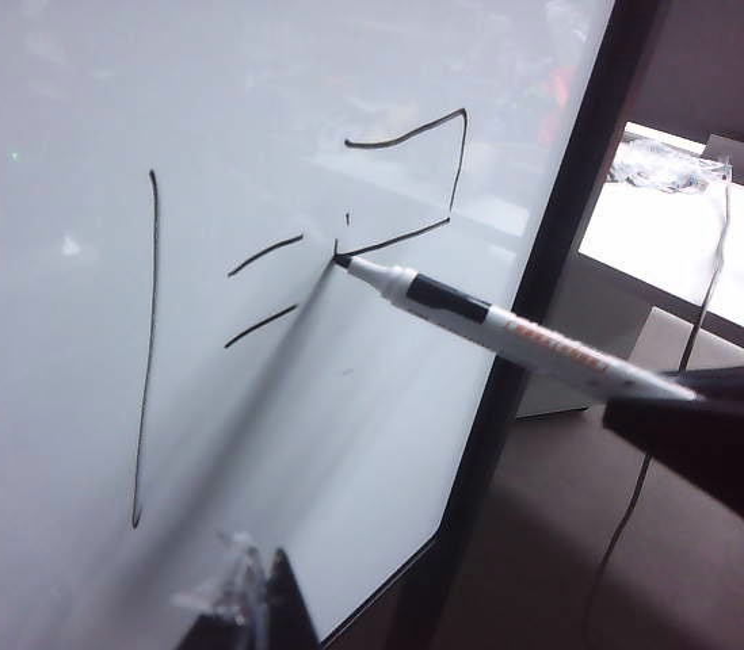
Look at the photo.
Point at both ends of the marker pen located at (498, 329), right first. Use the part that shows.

(690, 413) and (334, 258)

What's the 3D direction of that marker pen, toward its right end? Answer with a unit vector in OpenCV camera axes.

x=0.89, y=0.41, z=-0.20

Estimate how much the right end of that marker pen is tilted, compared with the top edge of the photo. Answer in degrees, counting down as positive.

24

